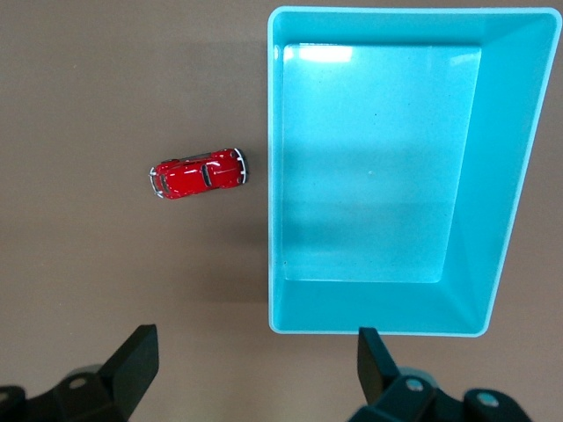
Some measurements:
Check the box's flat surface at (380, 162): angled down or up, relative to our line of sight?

Down.

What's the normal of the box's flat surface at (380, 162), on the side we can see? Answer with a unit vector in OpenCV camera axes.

(-0.04, 0.30, -0.95)

